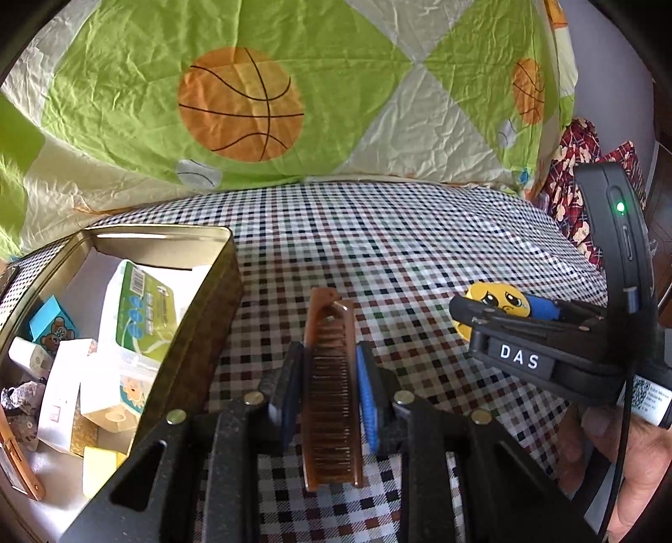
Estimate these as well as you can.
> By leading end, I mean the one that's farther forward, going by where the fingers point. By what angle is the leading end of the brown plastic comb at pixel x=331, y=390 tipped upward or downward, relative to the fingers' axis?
39° up.
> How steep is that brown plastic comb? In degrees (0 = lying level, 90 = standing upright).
10°.
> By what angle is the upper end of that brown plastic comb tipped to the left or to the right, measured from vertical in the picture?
2° left.
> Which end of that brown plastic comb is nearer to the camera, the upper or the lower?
Lower.
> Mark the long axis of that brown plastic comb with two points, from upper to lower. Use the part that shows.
x=327, y=287 and x=335, y=491
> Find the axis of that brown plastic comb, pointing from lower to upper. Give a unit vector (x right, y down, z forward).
(-0.05, -0.78, 0.63)
